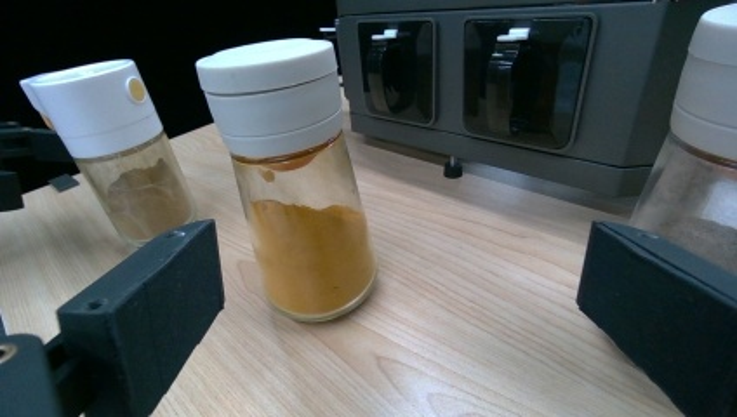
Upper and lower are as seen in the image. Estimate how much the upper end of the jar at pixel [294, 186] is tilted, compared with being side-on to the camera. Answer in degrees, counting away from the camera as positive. -30
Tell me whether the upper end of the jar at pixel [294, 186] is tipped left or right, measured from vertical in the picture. Left
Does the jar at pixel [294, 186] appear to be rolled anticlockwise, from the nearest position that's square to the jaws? Yes
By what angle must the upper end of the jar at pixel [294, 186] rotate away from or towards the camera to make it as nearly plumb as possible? Turn it away from the camera by 1°
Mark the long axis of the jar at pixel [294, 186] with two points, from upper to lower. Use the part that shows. [254, 43] and [332, 318]
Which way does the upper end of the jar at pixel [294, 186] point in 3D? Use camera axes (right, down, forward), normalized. [-0.15, -0.84, -0.52]
